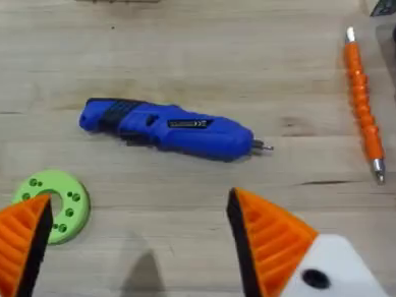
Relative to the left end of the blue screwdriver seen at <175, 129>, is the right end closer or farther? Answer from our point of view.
Closer.
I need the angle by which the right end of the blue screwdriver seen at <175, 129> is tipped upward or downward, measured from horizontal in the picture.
Down by 11 deg.
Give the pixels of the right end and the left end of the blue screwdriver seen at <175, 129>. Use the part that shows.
<272, 149> and <81, 110>
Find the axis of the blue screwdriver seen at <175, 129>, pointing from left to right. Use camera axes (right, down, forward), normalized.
x=0.97, y=0.22, z=-0.09
